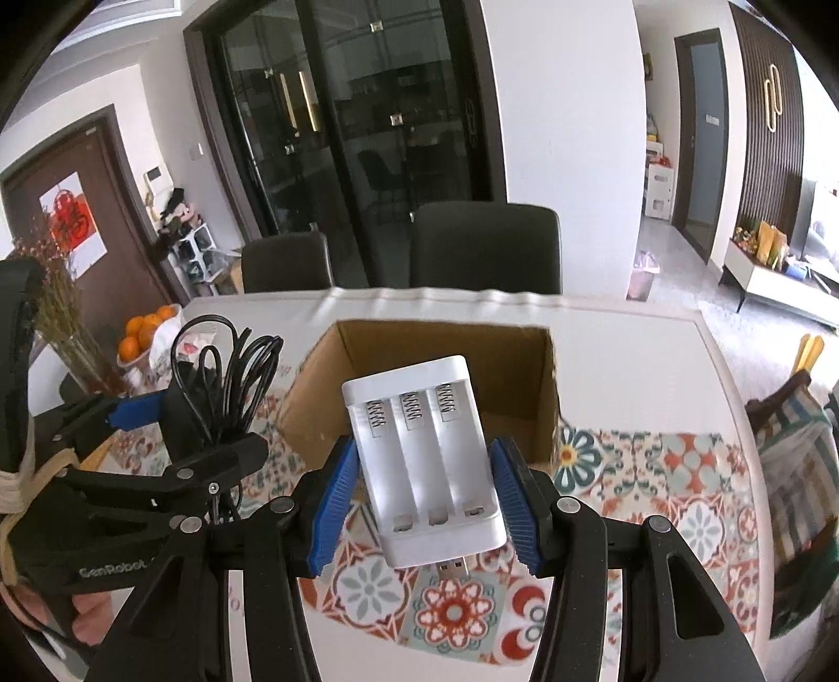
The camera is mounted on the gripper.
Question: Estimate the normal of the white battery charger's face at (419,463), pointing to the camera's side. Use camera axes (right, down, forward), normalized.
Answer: (-0.06, -0.37, -0.93)

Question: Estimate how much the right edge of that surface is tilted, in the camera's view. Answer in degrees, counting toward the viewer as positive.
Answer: 3

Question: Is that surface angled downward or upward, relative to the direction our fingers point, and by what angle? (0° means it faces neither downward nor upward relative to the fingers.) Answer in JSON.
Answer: {"direction": "up", "degrees": 33}

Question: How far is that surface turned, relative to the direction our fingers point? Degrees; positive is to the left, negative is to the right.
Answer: 3

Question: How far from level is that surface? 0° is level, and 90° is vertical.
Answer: 28 degrees

